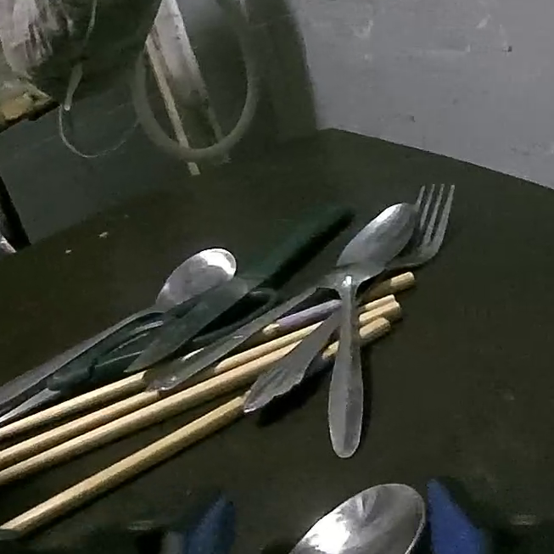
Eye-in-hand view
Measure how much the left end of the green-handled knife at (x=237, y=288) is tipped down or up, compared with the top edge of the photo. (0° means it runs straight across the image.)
37 degrees down
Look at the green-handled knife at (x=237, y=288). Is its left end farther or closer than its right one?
closer
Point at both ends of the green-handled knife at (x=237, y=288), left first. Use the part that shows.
(x=128, y=372) and (x=349, y=208)
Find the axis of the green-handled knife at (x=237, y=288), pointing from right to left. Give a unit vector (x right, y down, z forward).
x=-0.58, y=0.44, z=-0.69
